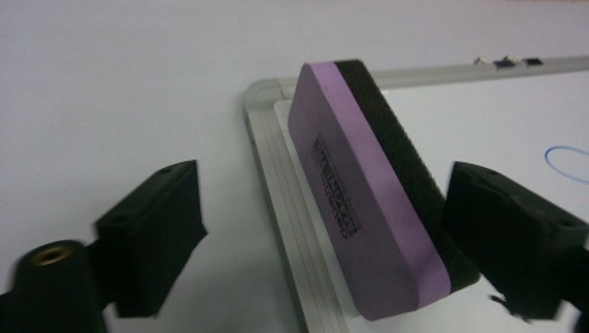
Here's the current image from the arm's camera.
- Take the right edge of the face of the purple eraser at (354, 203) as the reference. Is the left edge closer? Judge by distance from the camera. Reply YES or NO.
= NO
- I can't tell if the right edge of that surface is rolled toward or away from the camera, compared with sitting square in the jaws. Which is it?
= Toward
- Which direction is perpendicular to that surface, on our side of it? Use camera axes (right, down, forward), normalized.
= x=-0.92, y=0.17, z=-0.36
